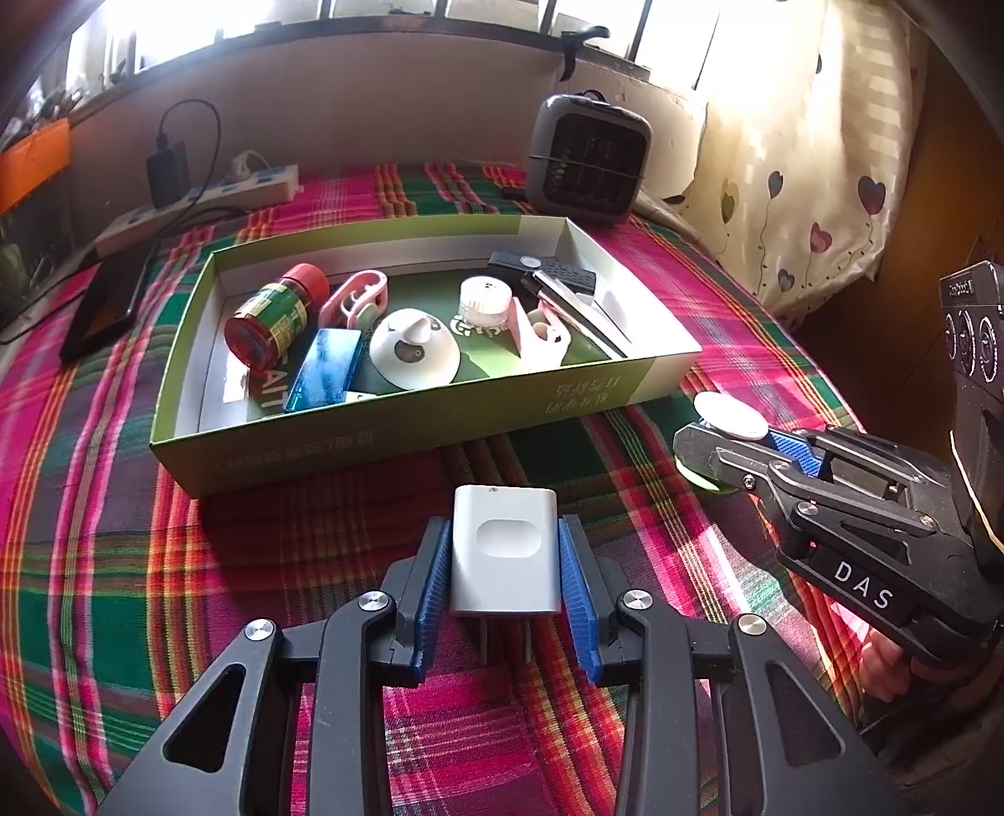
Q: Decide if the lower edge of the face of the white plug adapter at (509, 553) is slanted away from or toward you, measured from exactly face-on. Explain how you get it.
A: Normal (right, down, forward): x=0.11, y=-0.59, z=-0.80
Result: toward me
